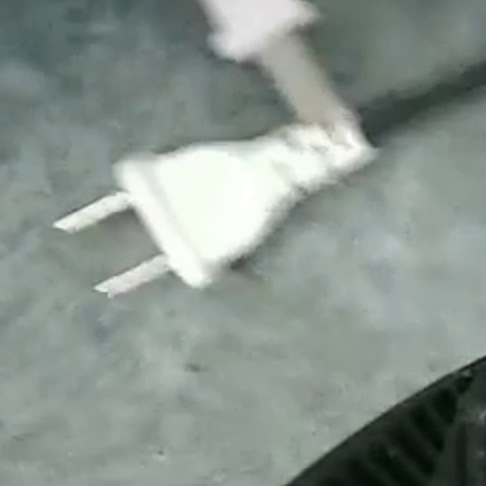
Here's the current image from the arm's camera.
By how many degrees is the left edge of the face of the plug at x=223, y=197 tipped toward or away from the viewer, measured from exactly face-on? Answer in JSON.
{"direction": "away", "degrees": 9}
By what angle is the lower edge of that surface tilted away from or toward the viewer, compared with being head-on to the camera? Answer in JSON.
{"direction": "away", "degrees": 5}
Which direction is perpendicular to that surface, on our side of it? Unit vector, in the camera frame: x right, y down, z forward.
x=-0.13, y=0.14, z=-0.98
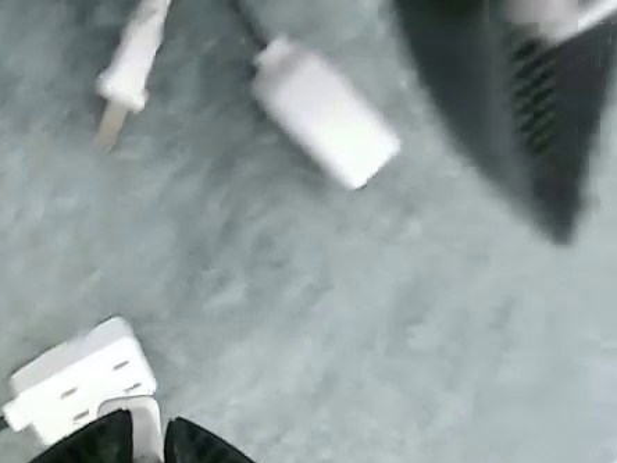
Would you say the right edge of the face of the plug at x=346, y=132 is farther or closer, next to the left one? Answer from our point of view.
Farther.
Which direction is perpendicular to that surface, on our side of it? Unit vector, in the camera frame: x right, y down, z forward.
x=0.41, y=0.28, z=-0.87
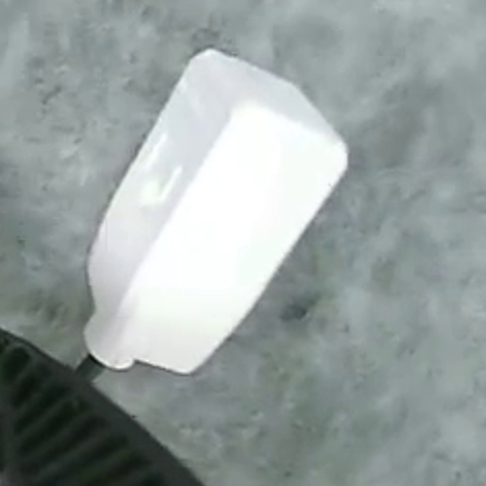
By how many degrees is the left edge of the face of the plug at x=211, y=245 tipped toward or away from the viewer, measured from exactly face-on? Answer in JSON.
{"direction": "toward", "degrees": 17}
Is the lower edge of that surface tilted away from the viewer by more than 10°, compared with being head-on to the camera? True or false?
True.
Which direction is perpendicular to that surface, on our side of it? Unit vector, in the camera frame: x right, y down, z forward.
x=0.27, y=0.55, z=-0.79
